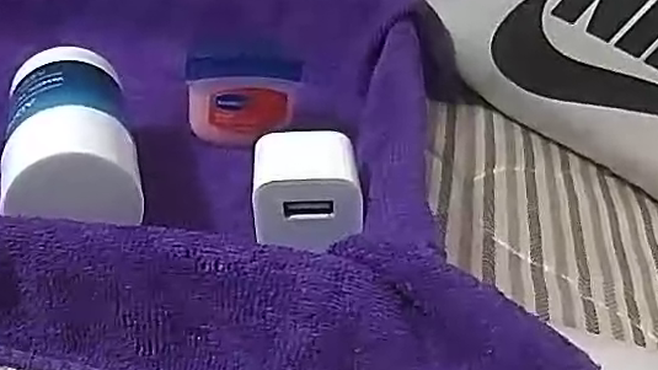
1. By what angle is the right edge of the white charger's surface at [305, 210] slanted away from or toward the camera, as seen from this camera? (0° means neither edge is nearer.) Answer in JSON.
{"direction": "toward", "degrees": 3}
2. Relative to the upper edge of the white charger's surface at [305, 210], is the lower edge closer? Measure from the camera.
No
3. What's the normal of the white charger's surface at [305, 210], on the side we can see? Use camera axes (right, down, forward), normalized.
(-0.02, 0.36, -0.93)
